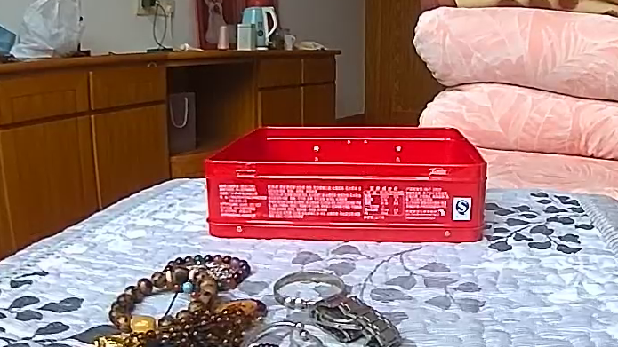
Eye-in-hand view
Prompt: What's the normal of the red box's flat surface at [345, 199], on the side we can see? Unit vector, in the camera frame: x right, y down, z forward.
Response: [-0.14, 0.20, -0.97]

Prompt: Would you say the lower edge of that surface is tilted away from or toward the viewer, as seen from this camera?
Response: Away

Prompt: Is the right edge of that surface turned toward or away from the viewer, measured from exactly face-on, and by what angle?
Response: Toward by 4 degrees

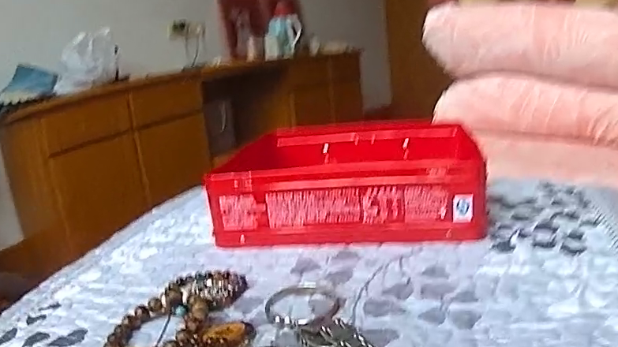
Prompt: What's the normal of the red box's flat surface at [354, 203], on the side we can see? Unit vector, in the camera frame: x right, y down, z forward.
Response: [-0.20, 0.23, -0.95]

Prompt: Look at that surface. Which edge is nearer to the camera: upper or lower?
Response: Upper

